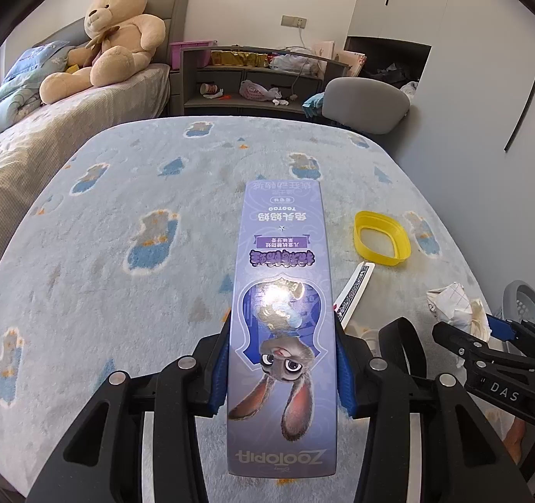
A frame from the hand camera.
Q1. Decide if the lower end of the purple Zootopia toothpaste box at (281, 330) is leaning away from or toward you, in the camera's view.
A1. toward

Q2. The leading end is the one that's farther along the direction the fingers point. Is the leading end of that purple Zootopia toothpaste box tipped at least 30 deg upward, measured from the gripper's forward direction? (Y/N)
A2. Y

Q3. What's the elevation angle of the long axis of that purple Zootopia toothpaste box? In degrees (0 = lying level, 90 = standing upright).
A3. 8 deg

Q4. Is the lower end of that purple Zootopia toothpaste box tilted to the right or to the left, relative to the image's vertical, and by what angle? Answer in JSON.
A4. {"direction": "right", "degrees": 1}

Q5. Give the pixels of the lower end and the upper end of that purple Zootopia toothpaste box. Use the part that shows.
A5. (283, 478) and (279, 179)

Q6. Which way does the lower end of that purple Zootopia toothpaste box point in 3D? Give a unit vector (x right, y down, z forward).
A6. [-0.02, 0.84, -0.54]

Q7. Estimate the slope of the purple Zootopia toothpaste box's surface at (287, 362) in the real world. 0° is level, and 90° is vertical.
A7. 13 deg

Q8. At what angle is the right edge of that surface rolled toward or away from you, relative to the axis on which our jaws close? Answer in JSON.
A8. {"direction": "toward", "degrees": 2}

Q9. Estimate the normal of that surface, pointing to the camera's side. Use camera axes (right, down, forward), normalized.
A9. [-0.07, -0.54, -0.84]

